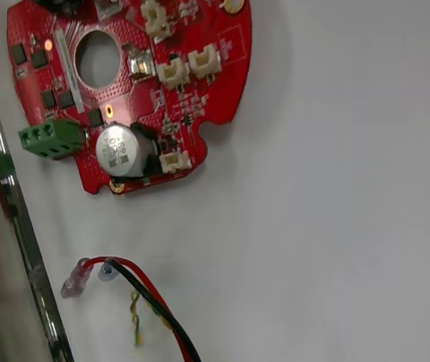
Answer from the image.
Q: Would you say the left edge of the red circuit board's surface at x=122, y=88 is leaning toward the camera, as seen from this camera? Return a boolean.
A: False
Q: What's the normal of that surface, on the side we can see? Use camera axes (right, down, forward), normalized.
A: x=-0.25, y=-0.02, z=-0.97
